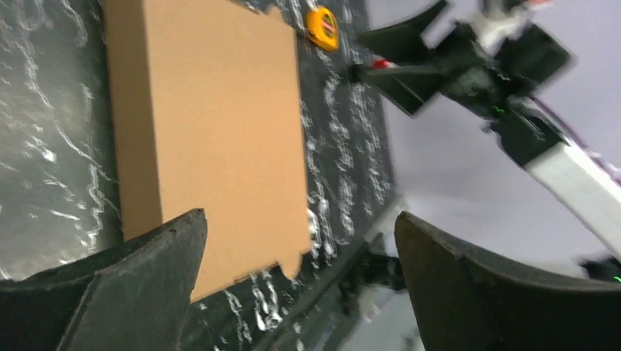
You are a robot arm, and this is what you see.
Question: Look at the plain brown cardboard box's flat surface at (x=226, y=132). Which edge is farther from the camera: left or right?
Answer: Right.

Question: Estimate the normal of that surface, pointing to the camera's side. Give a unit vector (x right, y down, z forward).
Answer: (0.82, -0.05, -0.56)

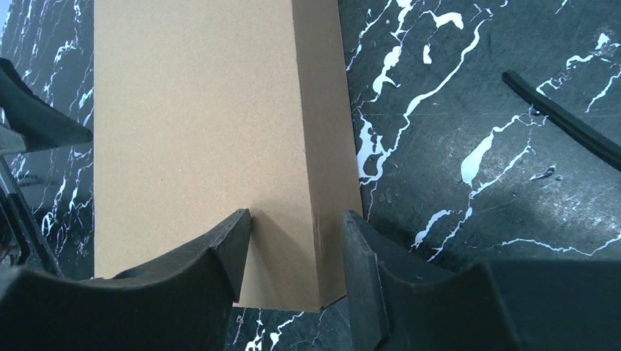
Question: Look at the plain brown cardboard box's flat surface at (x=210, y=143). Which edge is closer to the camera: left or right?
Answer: Right.

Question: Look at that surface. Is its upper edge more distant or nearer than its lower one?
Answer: More distant.

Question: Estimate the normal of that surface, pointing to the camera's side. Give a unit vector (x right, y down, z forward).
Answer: (-0.51, -0.07, -0.86)

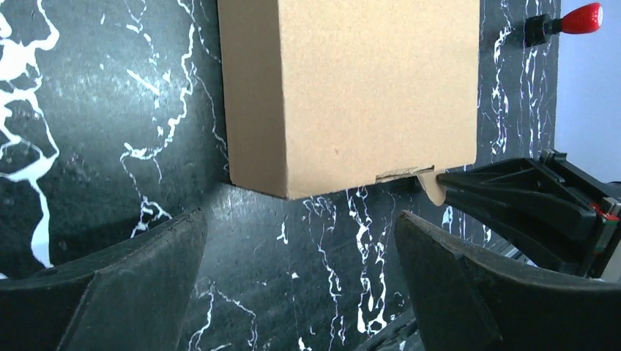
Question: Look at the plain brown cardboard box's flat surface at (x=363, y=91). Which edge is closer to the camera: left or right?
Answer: Left.

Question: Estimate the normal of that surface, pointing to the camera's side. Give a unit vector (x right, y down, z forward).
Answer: (0.61, 0.09, -0.78)

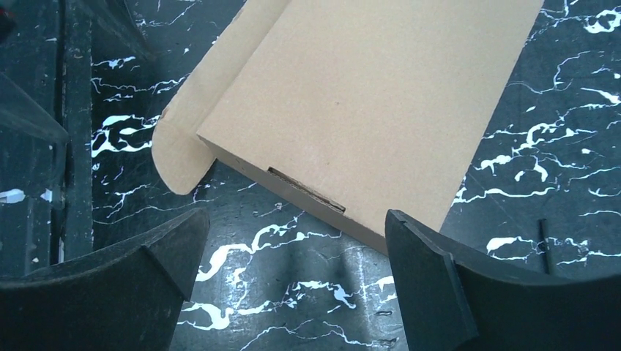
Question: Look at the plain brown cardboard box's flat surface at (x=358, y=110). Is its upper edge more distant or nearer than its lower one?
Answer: More distant.

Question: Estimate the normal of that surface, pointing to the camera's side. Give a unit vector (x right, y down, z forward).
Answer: (-0.02, -0.28, -0.96)

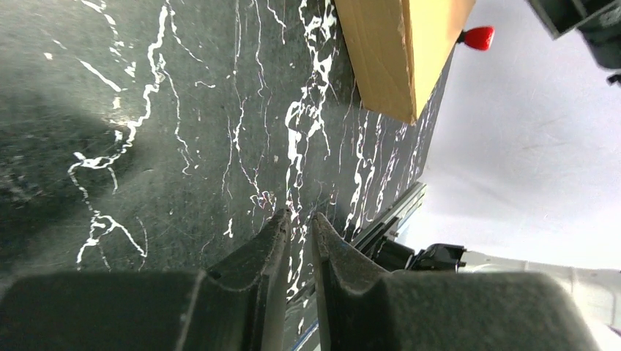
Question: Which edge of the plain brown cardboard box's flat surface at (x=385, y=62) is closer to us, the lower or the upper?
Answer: Upper.

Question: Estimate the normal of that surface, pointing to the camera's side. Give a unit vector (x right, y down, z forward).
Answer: (-0.56, 0.79, -0.24)

